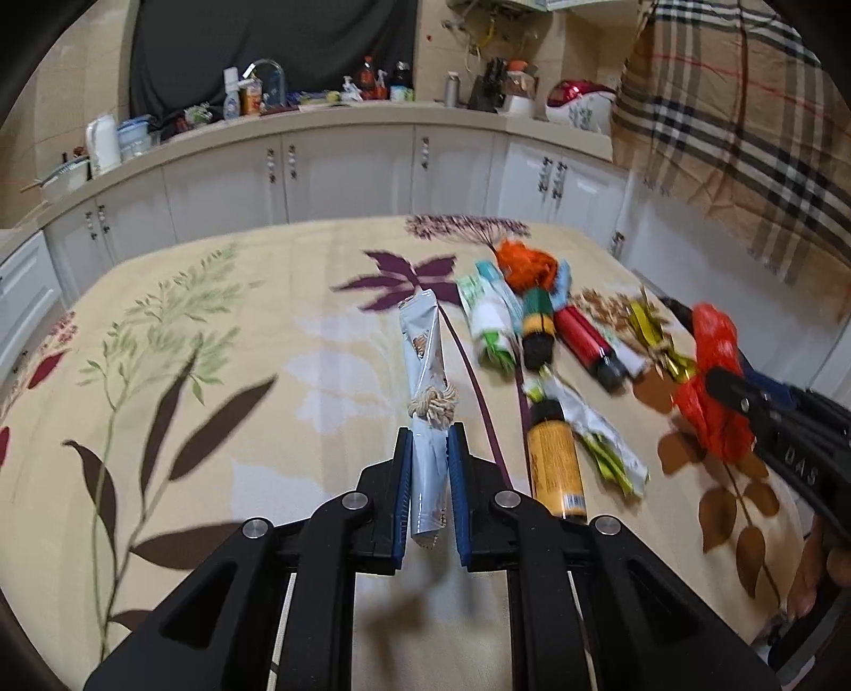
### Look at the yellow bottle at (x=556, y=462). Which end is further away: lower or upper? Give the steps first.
Ends: upper (x=544, y=399); lower (x=565, y=526)
Axis, lower to upper (right, down, forward): [0.09, -0.63, 0.77]
Result: the upper end

